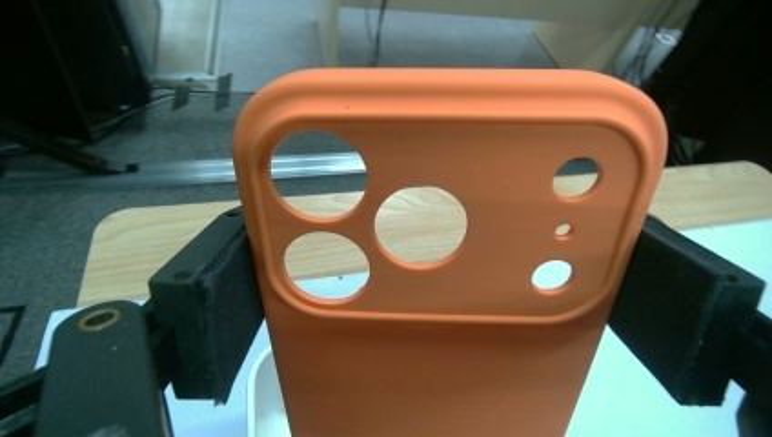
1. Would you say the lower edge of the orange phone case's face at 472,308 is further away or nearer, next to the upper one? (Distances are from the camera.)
further away
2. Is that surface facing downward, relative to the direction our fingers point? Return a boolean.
true
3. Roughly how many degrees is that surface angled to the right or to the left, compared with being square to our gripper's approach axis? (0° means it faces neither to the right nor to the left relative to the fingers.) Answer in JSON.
{"direction": "left", "degrees": 2}
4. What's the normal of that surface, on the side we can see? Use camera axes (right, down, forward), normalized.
[-0.03, 0.44, -0.90]
